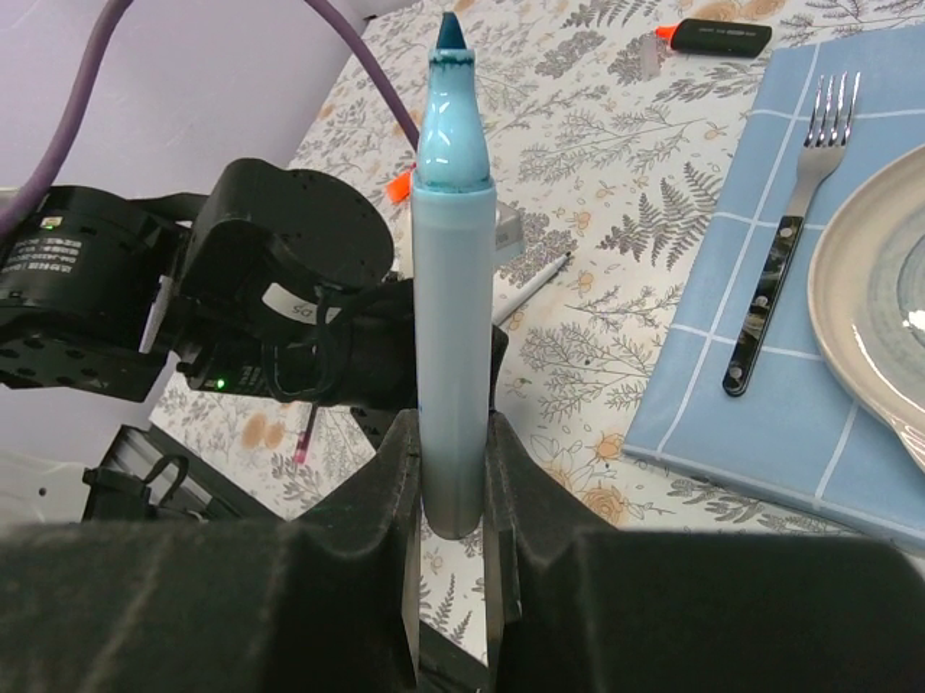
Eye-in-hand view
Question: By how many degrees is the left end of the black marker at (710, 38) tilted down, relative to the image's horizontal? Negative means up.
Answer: -4

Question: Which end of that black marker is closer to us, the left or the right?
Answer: right

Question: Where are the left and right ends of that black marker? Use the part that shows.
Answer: (654, 34) and (769, 41)

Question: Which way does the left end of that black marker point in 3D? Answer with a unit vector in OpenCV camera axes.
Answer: [-0.63, -0.41, 0.66]

